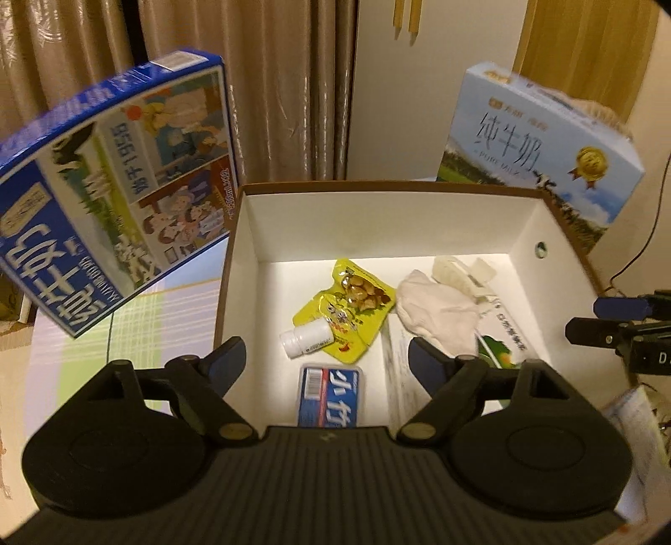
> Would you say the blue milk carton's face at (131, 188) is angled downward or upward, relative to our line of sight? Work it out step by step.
Normal (right, down, forward): x=0.70, y=0.61, z=-0.38
Result: Down.
